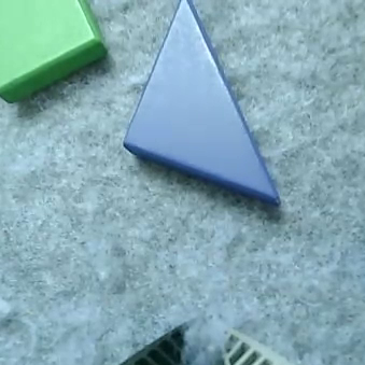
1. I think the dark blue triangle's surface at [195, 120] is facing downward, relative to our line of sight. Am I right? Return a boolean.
False
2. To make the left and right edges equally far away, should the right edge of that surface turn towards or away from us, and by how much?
Turn it away from us by 13°
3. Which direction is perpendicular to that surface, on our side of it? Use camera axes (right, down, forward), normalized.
(-0.23, -0.25, -0.94)
